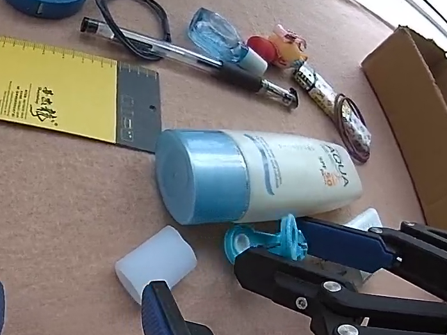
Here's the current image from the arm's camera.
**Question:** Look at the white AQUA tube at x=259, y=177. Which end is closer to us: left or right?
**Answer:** left

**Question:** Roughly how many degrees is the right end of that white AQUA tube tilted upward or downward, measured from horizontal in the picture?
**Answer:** 2° down

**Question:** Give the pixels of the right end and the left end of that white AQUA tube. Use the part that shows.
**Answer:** x=362, y=181 and x=155, y=174

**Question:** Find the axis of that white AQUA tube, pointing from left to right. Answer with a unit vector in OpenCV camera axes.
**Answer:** (0.78, 0.03, 0.62)

